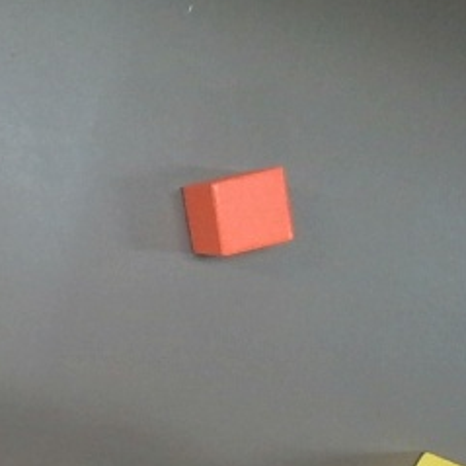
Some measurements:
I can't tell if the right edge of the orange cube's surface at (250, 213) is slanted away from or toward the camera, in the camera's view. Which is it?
away
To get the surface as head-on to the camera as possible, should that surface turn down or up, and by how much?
0°
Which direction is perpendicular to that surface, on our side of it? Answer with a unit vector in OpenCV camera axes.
(0.44, 0.02, -0.90)
